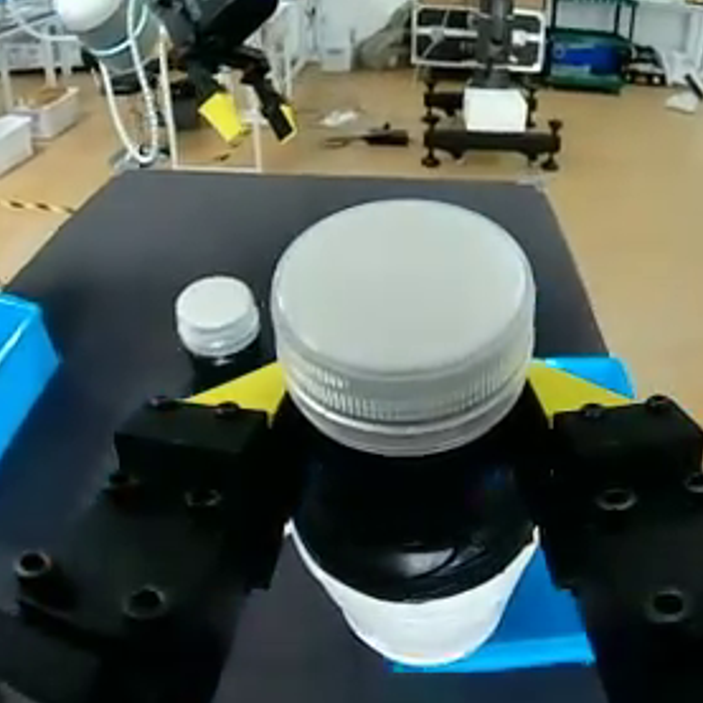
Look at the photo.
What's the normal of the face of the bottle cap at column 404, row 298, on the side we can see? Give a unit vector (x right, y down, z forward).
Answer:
[-0.14, -0.55, -0.82]
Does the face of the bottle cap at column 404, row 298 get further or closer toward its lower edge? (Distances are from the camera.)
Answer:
closer
